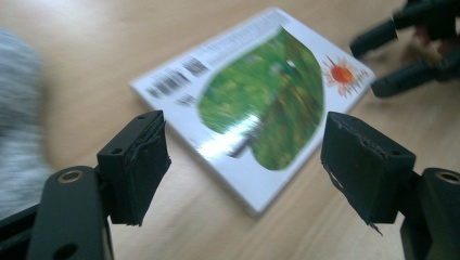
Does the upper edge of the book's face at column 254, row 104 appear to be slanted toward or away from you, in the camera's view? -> Away
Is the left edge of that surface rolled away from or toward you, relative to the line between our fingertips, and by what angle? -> Toward by 9 degrees
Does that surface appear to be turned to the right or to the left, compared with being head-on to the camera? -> Right
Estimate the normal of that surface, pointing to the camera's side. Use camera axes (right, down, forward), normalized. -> x=0.15, y=-0.50, z=-0.85
